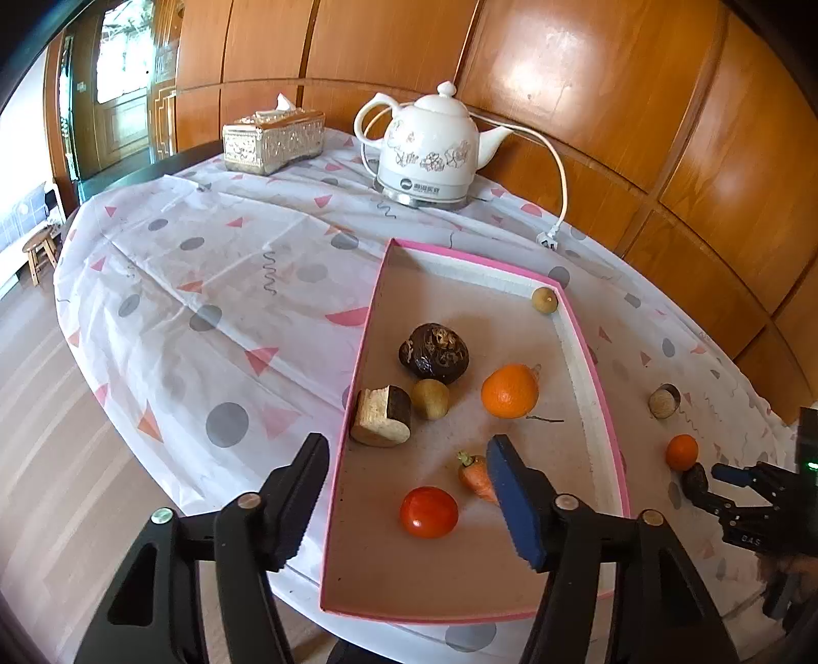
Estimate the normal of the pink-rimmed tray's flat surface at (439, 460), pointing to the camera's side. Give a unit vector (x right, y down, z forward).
[0.20, -0.68, -0.71]

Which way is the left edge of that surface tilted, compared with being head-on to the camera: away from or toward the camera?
toward

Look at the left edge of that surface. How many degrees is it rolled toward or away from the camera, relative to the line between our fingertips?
toward by 11 degrees

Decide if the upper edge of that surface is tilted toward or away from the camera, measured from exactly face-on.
away

